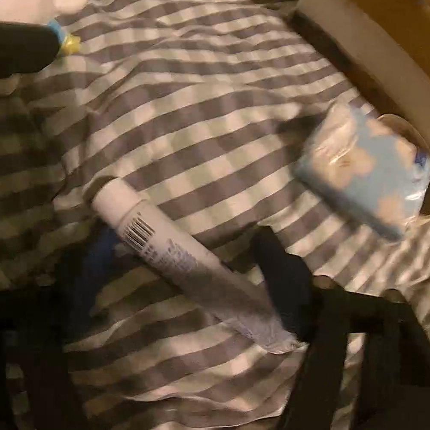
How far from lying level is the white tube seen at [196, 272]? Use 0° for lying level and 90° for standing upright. 0 degrees
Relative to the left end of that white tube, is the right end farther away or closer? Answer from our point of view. Farther away
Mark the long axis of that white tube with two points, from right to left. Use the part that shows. [296, 348] and [104, 185]
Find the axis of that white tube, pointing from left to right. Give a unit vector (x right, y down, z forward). (0.74, 0.67, 0.09)
